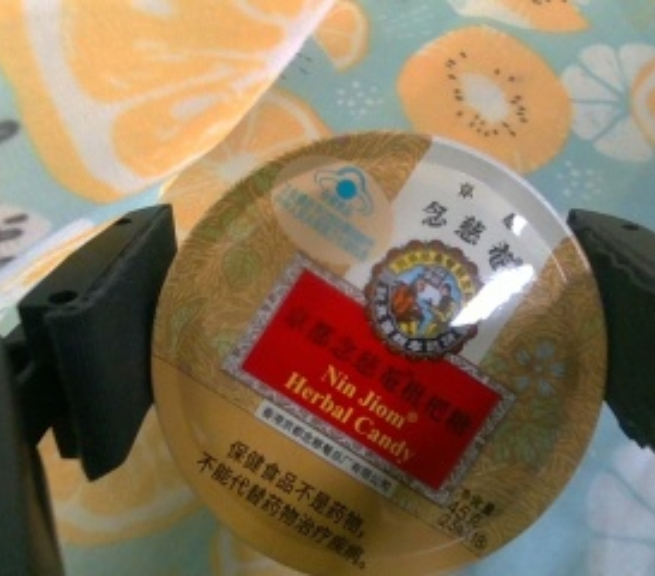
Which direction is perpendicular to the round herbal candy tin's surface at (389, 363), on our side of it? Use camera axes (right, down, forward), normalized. [0.03, 0.05, -1.00]
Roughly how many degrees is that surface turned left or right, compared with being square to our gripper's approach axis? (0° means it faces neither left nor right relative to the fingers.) 2 degrees right
